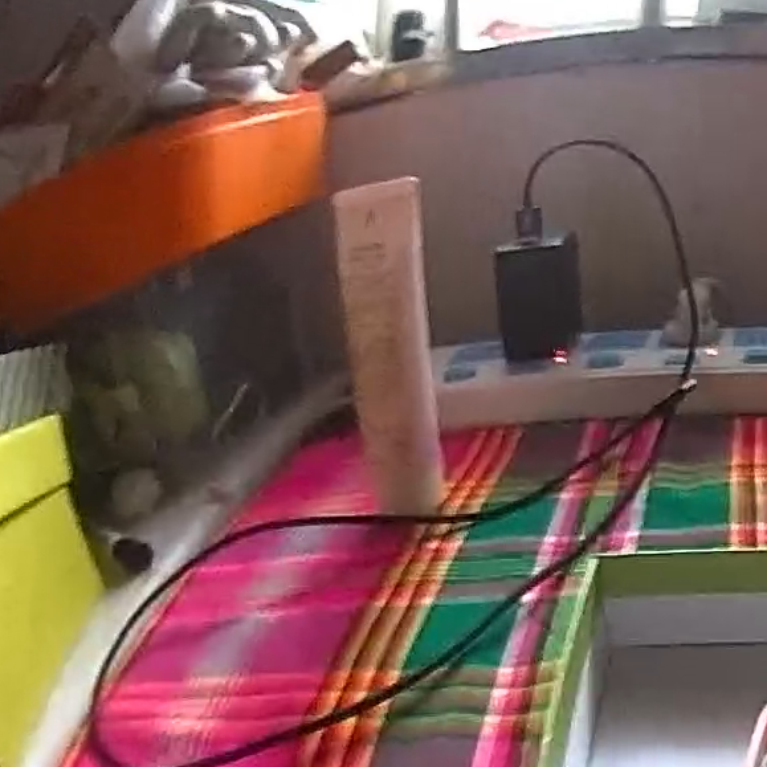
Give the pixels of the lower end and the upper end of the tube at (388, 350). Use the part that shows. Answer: (414, 517) and (376, 182)
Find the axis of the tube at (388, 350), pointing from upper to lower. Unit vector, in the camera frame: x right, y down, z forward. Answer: x=0.19, y=0.96, z=0.20
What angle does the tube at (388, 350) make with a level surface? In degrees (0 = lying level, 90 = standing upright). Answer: 85 deg.
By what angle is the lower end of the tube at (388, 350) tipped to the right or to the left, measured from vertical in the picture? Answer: Right by 6 deg.
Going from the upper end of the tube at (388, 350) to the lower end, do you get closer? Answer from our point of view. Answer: Nope.
